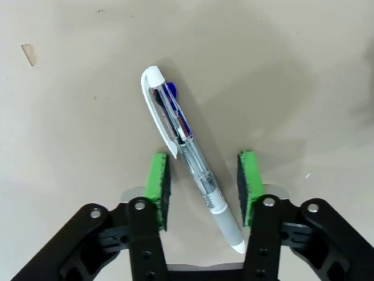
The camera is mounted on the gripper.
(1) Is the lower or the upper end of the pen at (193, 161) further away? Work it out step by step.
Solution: Ends: upper (145, 69); lower (244, 252)
Axis, lower to upper (right, down, forward): x=-0.42, y=-0.79, z=-0.45
Result: Lower.
